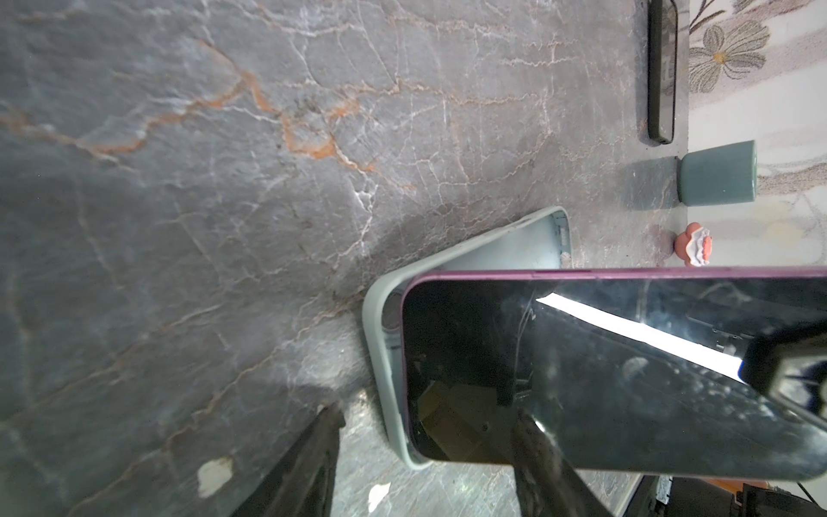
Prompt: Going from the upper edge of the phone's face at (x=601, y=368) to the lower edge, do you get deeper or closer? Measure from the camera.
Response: Deeper

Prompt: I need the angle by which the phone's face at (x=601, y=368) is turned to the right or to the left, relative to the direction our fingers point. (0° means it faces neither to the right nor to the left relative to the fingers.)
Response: 6° to the left

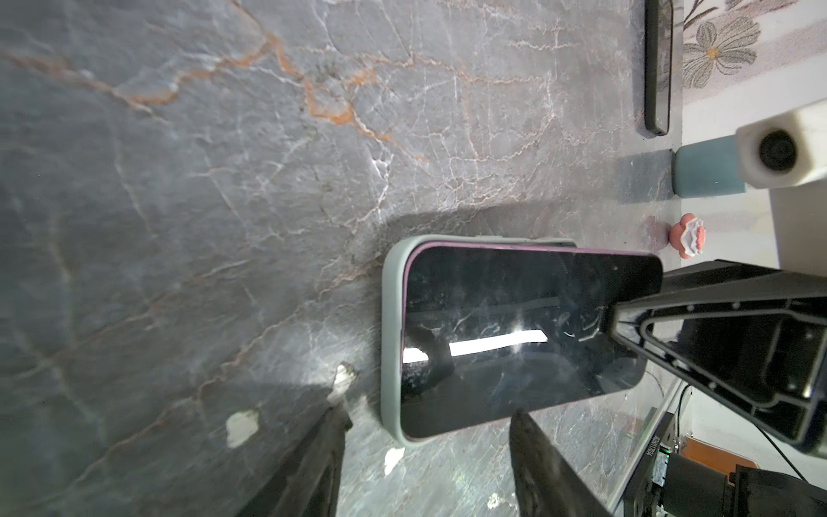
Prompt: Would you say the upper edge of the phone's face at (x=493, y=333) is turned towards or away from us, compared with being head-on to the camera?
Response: Towards us

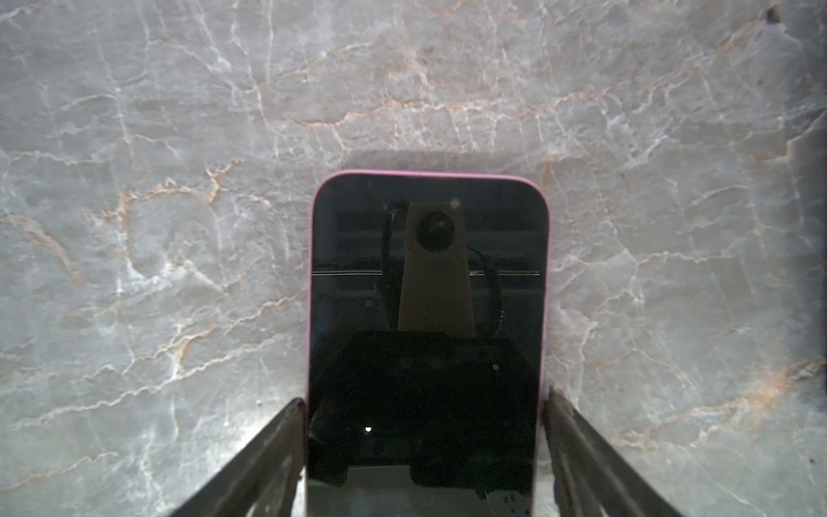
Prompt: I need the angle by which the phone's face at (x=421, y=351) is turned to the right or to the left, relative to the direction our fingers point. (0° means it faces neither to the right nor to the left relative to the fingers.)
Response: 1° to the right

